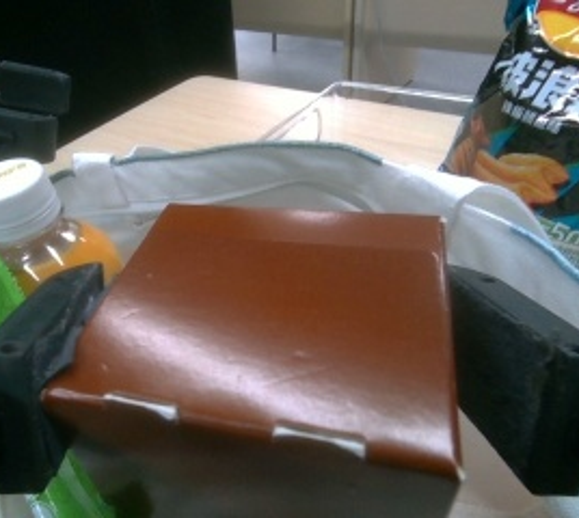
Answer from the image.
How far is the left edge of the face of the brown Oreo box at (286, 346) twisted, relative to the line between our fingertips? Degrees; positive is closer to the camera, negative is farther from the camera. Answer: -6
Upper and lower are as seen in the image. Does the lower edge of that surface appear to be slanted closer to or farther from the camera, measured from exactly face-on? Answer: closer
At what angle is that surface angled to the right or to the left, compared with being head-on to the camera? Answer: 0 deg
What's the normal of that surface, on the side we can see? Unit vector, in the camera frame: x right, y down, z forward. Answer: x=-0.01, y=-0.79, z=-0.62
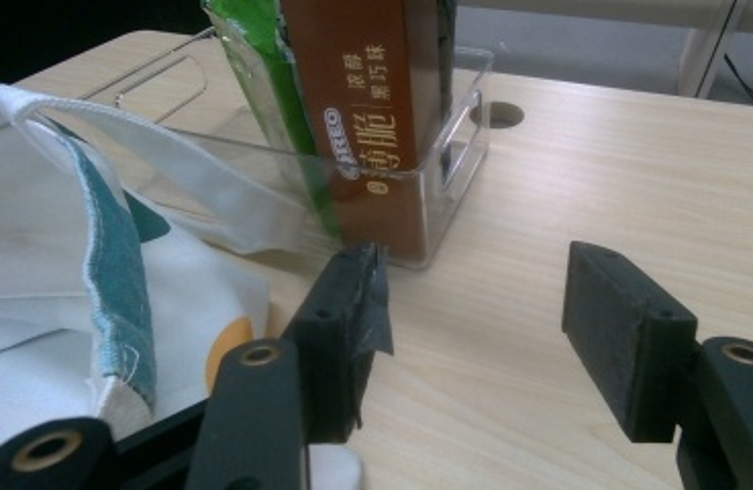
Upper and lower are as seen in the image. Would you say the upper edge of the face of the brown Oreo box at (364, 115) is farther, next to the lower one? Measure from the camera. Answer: no
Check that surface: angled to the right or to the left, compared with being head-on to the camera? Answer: left
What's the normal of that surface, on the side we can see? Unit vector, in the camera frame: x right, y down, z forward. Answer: x=-0.34, y=0.69, z=-0.64
